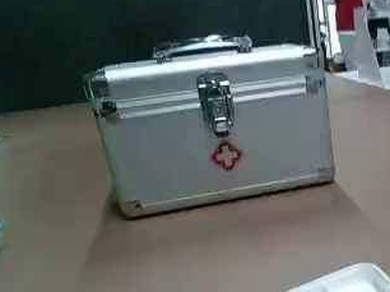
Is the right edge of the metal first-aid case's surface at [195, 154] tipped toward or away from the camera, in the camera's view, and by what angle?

1° away from the camera.

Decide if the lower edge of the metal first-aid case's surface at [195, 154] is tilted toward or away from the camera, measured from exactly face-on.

Away from the camera.

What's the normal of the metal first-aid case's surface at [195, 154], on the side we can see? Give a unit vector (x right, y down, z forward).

x=0.02, y=0.20, z=-0.98

